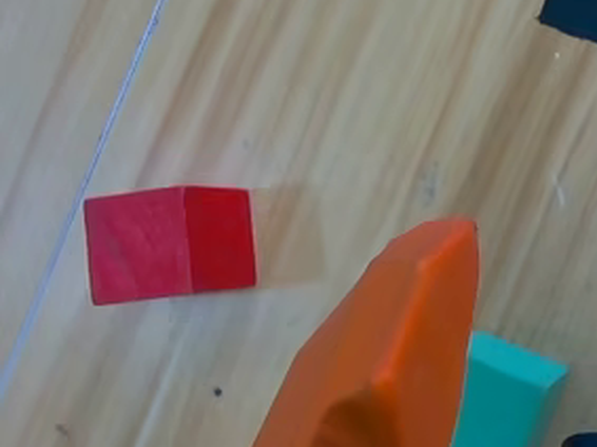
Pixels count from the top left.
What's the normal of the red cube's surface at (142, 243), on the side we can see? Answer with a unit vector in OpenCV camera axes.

(-0.51, 0.02, -0.86)

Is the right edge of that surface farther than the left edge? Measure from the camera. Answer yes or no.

No.

